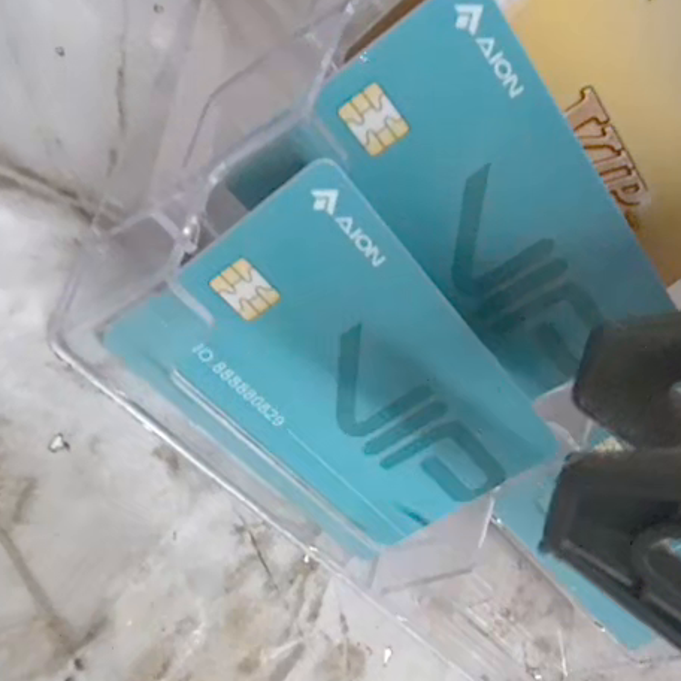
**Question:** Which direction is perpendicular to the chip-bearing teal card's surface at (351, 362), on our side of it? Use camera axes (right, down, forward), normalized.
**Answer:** (0.07, 0.65, -0.76)

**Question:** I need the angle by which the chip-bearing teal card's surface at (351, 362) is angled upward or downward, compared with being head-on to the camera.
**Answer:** down by 42°

